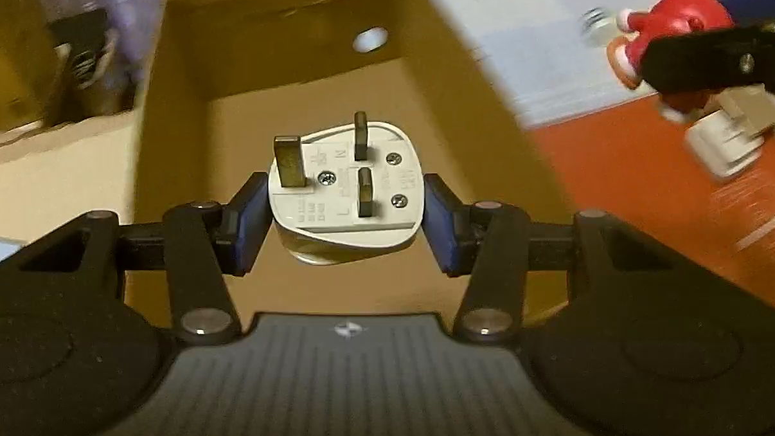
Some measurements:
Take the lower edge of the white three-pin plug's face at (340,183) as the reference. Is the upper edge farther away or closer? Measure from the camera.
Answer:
farther away
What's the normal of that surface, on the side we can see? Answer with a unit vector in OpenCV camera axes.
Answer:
(0.06, -0.40, -0.91)
